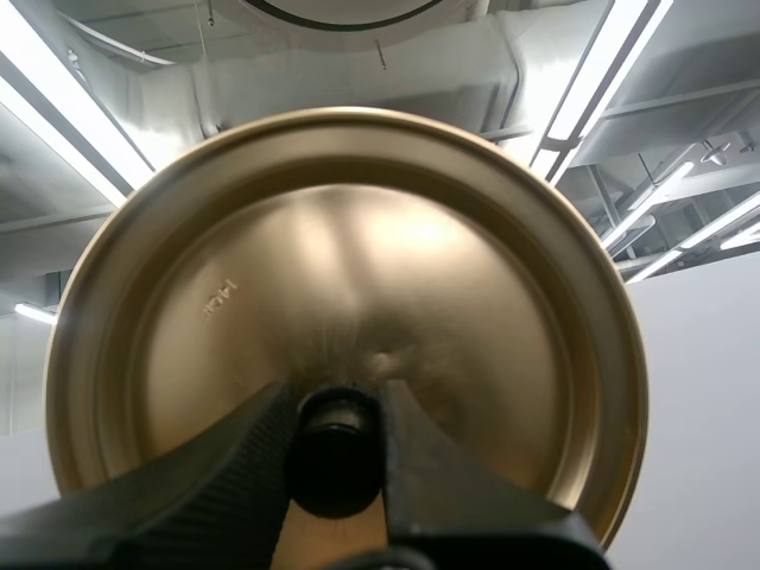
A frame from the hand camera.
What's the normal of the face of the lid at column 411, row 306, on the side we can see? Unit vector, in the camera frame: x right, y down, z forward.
(-0.03, 0.02, -1.00)
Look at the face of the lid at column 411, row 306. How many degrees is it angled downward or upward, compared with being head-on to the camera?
Downward by 4°.
